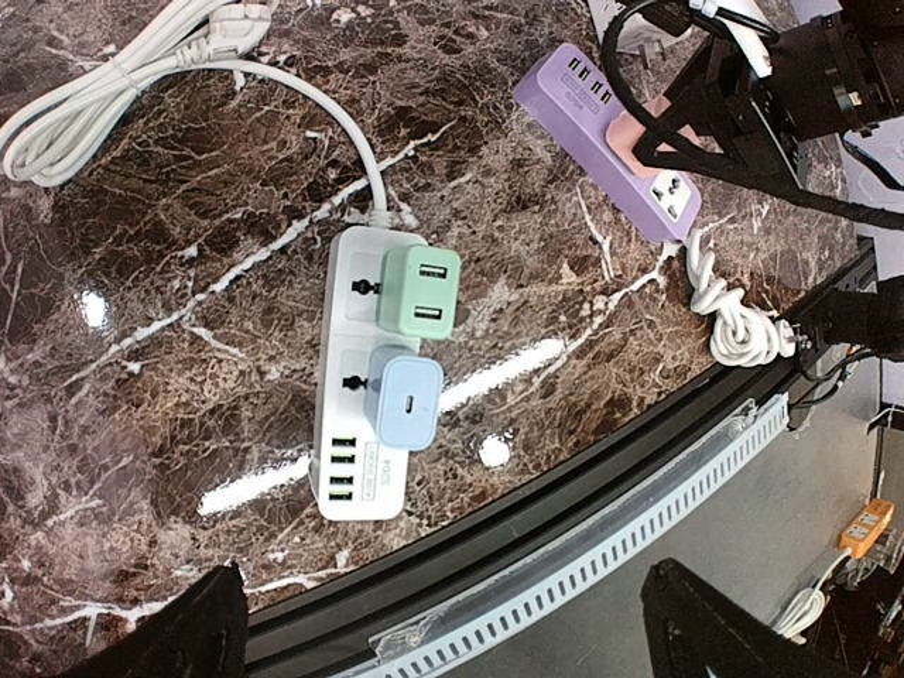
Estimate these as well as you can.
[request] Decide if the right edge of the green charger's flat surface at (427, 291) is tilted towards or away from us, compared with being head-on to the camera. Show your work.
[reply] Normal (right, down, forward): (0.36, 0.09, -0.93)
Result: Away from us
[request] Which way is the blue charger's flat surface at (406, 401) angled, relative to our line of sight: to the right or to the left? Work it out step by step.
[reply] Normal (right, down, forward): (0.30, 0.10, -0.95)
Result: To the right
